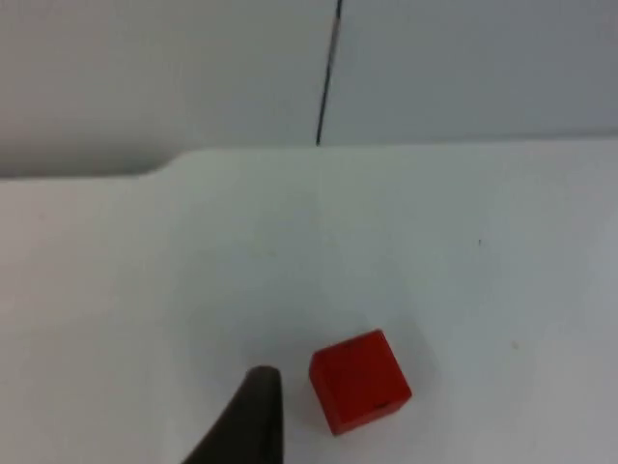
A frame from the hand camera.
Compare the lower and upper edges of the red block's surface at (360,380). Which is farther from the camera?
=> Upper.
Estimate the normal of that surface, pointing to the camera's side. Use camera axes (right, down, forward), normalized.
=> (0.05, -0.52, -0.85)
